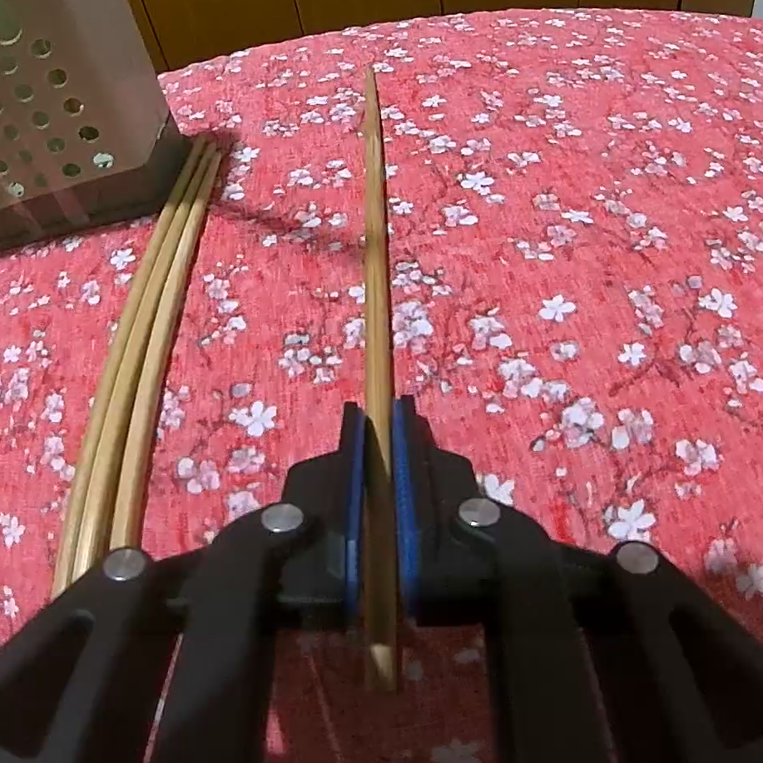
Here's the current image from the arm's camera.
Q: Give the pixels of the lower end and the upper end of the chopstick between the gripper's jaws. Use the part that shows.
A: (383, 691) and (373, 67)
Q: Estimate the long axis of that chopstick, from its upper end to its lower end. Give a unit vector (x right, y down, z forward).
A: x=0.02, y=0.86, z=-0.51
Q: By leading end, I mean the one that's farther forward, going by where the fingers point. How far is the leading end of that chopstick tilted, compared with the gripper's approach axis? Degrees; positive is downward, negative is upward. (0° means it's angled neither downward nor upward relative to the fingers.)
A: -34
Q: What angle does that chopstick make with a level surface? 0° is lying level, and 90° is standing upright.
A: 1°
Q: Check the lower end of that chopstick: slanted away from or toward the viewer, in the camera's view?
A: toward the viewer
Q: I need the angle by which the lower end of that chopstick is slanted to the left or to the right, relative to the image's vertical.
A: to the right by 1°
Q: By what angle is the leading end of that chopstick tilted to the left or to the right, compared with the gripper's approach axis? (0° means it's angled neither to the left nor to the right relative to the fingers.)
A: to the left by 1°
